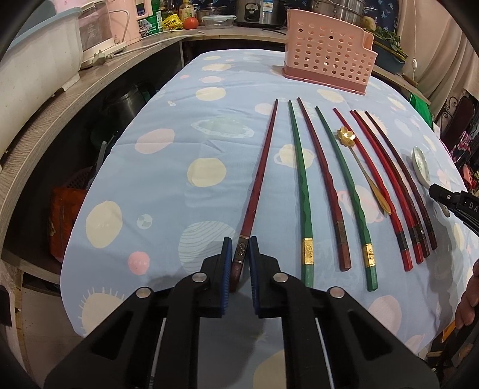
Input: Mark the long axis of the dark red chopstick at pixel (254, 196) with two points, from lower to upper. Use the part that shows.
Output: (230, 292) and (276, 100)
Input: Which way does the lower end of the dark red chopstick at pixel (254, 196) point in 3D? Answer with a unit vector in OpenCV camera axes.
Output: x=-0.24, y=0.82, z=-0.52
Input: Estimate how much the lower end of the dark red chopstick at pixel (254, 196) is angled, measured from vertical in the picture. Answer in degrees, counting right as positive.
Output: -14
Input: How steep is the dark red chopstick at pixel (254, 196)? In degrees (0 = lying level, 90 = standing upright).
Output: 0 degrees.
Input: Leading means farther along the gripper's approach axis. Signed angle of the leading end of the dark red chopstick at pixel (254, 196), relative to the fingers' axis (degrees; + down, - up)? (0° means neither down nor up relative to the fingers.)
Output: -42
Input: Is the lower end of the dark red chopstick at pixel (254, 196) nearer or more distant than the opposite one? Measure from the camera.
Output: Nearer.
